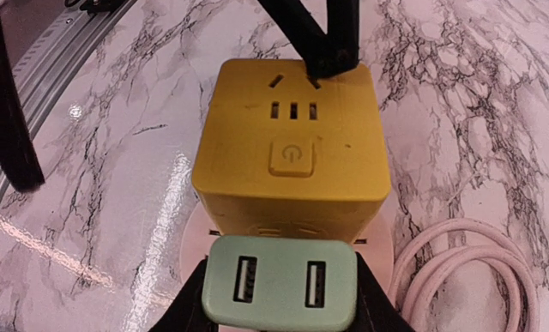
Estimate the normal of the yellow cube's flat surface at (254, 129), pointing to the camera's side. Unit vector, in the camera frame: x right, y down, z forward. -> (-0.03, -0.51, -0.86)
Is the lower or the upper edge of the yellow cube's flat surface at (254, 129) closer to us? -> lower
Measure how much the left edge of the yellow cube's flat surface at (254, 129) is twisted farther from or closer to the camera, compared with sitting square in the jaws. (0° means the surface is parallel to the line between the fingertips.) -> farther by 2 deg
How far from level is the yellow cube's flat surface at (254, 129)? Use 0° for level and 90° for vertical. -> 2 deg
